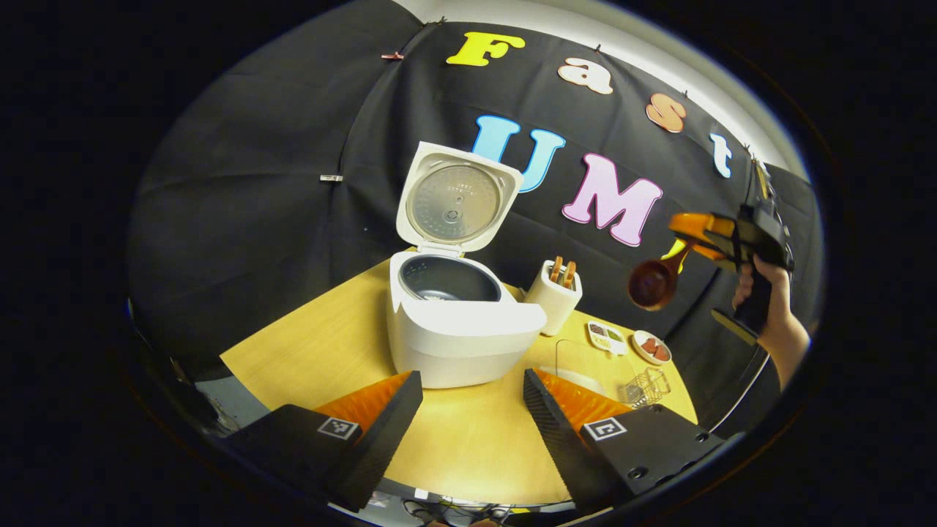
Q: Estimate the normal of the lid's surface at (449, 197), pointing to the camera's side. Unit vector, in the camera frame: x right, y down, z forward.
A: [0.25, 0.61, -0.75]
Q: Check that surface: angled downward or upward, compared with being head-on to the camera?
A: down
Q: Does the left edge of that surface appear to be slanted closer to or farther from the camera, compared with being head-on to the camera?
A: closer
